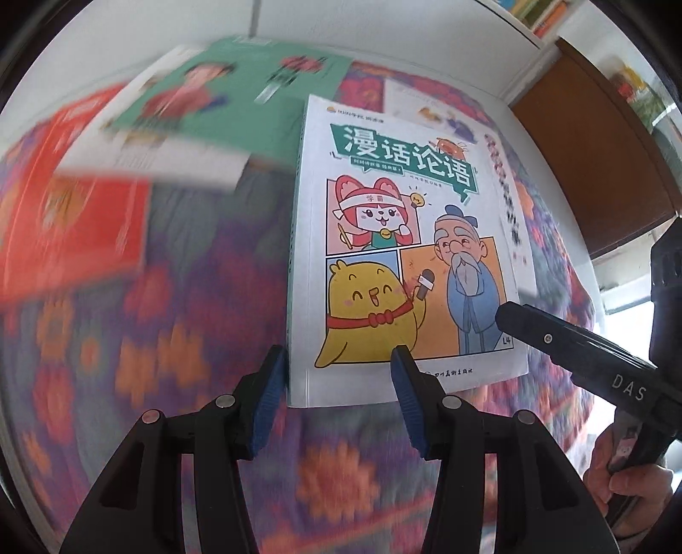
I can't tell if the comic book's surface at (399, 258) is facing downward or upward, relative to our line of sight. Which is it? Up.
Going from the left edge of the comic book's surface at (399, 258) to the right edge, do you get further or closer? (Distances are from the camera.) Further.
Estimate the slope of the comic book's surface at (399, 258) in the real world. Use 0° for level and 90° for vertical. 1 degree.
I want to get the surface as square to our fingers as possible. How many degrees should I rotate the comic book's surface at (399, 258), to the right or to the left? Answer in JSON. {"turn": "left", "degrees": 15}
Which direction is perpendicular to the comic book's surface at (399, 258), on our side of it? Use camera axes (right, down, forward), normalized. (0.24, -0.31, -0.92)
